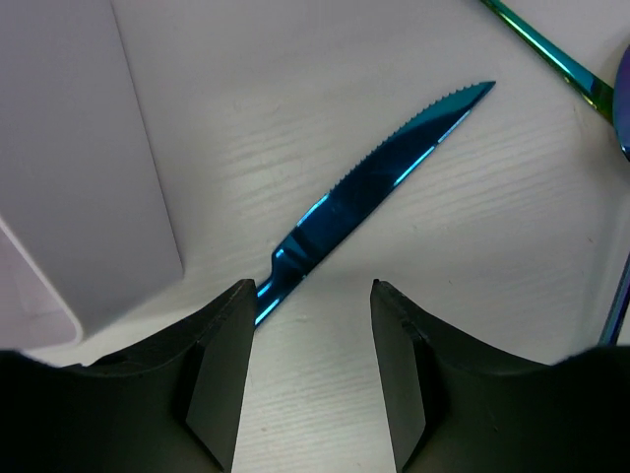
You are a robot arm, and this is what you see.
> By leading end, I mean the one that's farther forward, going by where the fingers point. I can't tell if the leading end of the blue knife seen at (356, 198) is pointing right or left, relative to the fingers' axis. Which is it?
right
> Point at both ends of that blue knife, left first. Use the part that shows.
(242, 311) and (483, 72)
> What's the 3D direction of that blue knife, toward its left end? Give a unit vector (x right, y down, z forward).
x=-0.70, y=0.69, z=0.18
